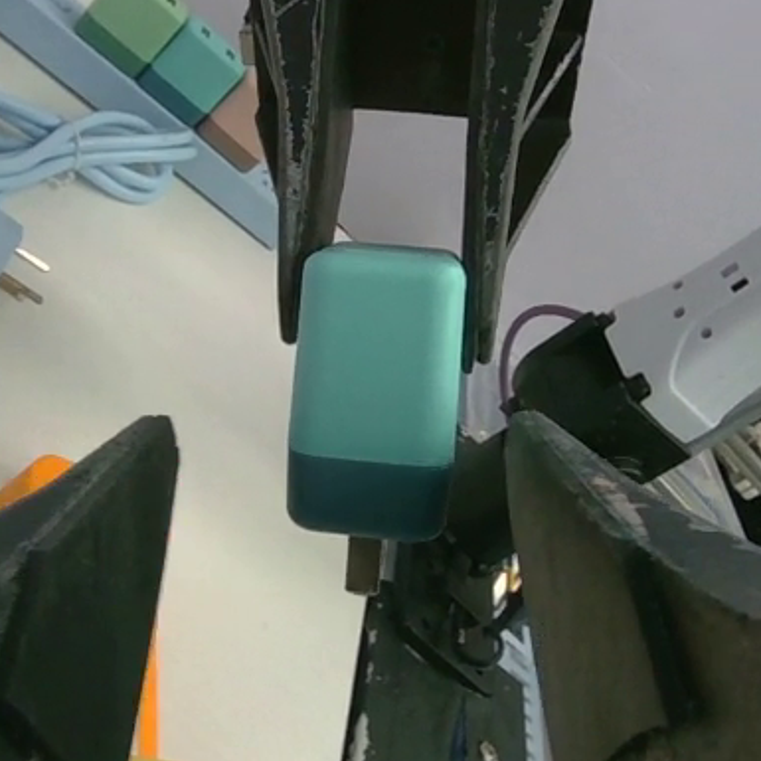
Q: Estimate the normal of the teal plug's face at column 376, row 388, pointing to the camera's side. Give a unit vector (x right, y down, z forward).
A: x=-0.08, y=0.12, z=-0.99
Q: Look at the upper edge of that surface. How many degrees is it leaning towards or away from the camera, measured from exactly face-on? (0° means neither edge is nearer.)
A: 8° towards.
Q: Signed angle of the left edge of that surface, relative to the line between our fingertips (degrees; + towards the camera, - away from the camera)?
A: -7
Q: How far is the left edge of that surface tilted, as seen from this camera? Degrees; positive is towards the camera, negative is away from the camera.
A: -5
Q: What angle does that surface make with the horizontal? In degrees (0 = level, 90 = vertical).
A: 73°.
